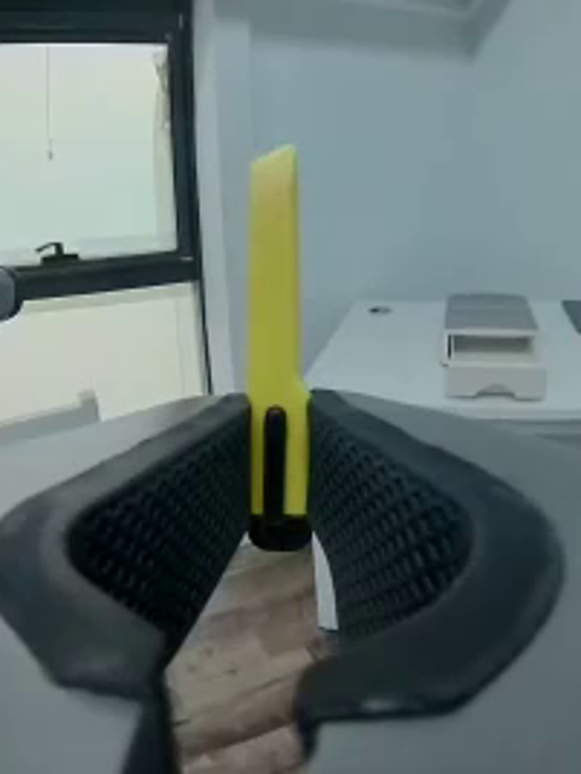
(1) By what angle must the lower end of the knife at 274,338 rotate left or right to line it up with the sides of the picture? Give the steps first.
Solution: Ends: lower 279,550; upper 272,145
Result: turn it 1° left
